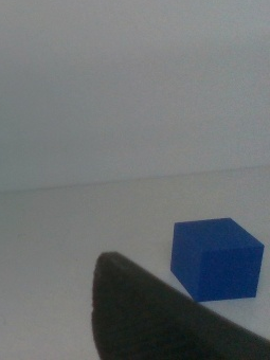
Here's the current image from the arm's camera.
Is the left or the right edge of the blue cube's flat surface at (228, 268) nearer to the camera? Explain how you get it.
Normal (right, down, forward): (0.35, 0.34, -0.87)
Result: Left.

